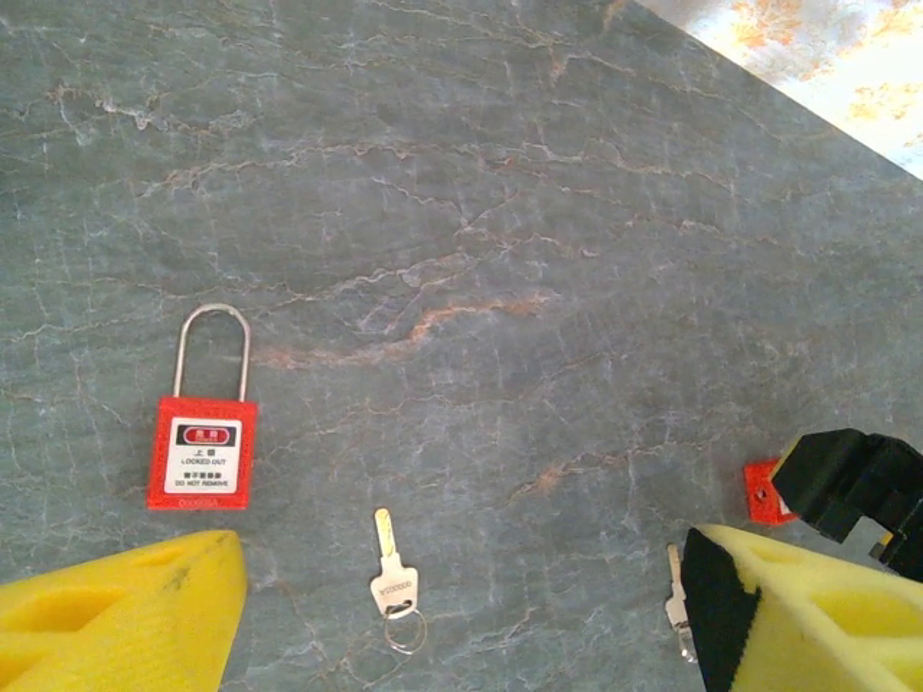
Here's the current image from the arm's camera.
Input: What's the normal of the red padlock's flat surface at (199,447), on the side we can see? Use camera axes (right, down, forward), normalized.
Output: [0.44, -0.12, -0.89]
